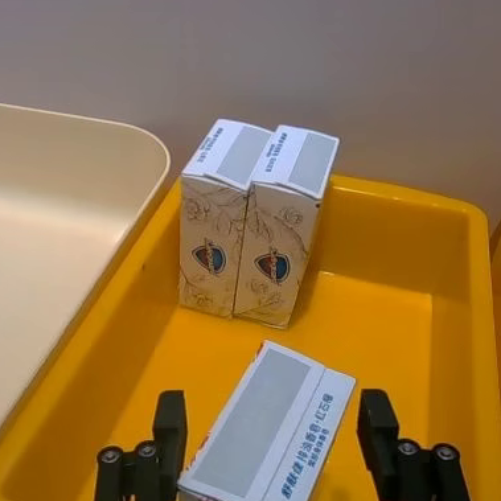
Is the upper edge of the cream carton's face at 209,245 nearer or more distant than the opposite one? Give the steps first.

Normal (right, down, forward): [-0.26, 0.62, -0.74]
Result: nearer

